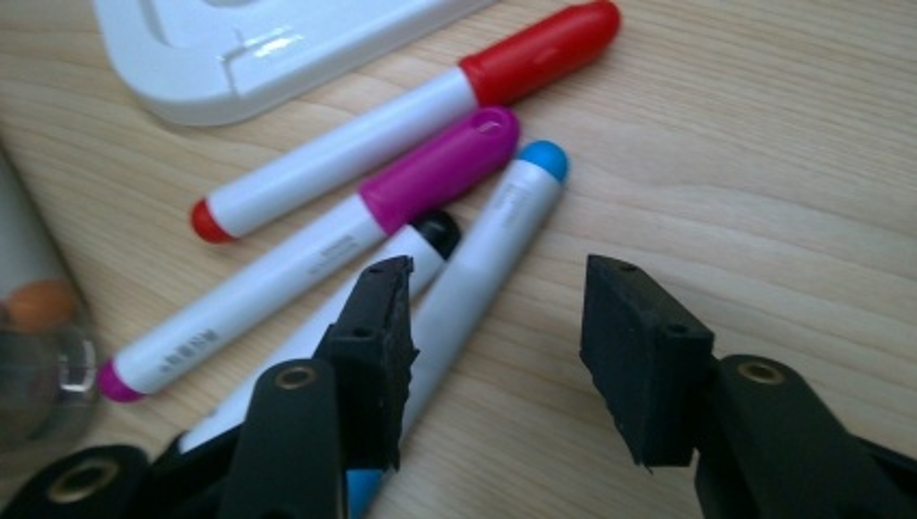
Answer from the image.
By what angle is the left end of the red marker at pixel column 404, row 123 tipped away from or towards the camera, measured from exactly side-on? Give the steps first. Ends: left column 196, row 231; right column 618, row 13
Axis, right to left (right, down, forward): x=-0.90, y=0.44, z=0.07
Result: 3 deg away
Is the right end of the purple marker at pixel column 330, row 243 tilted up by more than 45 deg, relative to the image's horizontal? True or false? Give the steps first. Ends: right column 517, row 121; left column 104, row 392
Result: False
